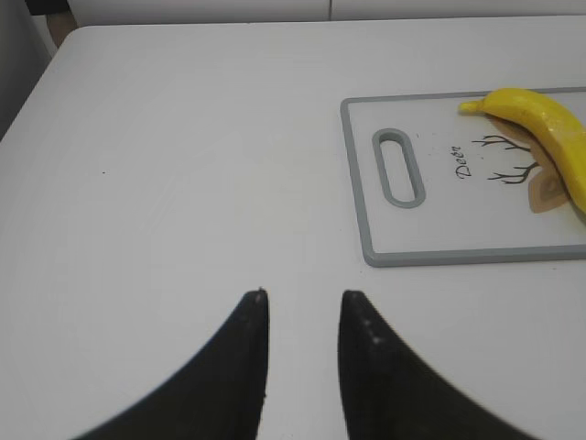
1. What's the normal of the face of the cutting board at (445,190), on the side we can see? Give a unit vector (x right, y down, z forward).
[-0.04, -0.61, -0.79]
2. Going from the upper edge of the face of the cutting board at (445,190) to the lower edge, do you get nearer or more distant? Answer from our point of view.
Nearer.
